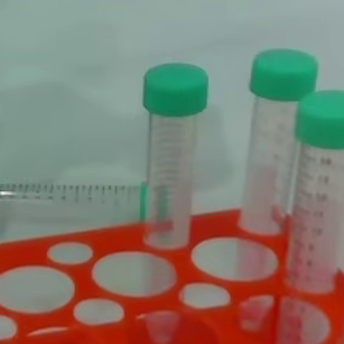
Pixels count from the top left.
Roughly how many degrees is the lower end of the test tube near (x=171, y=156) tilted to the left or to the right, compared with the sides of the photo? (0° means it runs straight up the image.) left by 2 degrees
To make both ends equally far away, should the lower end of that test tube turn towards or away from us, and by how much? turn it towards us by 35 degrees
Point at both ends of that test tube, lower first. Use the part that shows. (x=167, y=248) and (x=174, y=64)
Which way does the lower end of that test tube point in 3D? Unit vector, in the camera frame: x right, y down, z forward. x=-0.03, y=0.81, z=0.59
